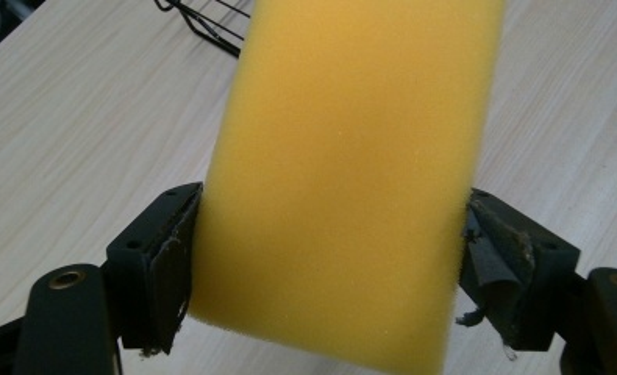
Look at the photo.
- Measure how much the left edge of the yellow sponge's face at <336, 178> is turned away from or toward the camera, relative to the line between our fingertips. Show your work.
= Normal (right, down, forward): x=-0.05, y=-0.06, z=-1.00
Line between the fingertips: x=1.00, y=0.00, z=0.04
Result: 5 degrees away.
